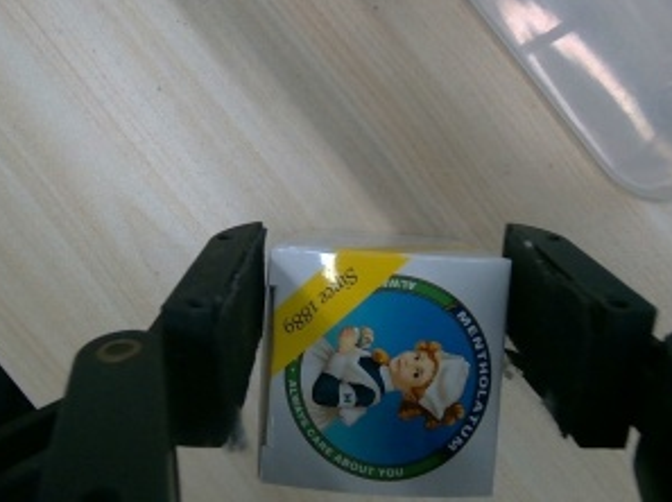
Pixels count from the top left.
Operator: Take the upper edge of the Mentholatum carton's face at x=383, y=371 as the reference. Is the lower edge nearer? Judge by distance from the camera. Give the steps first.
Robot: Normal (right, down, forward): (-0.01, 0.12, -0.99)
Result: no
